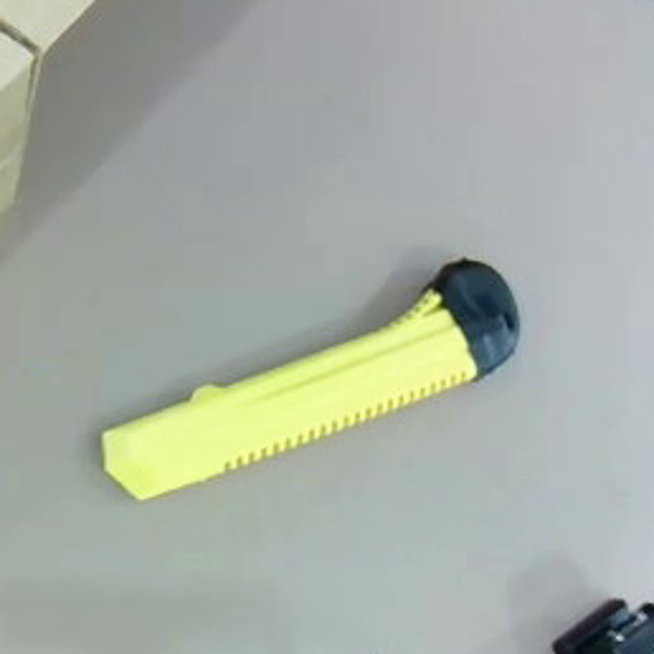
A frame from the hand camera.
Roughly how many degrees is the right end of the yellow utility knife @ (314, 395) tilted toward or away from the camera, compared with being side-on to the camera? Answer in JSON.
{"direction": "away", "degrees": 22}
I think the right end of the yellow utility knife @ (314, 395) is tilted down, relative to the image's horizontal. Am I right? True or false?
False
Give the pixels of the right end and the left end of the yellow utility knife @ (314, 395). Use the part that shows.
(519, 310) and (107, 478)
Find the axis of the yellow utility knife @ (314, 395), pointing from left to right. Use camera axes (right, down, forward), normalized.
x=0.86, y=-0.33, z=0.39
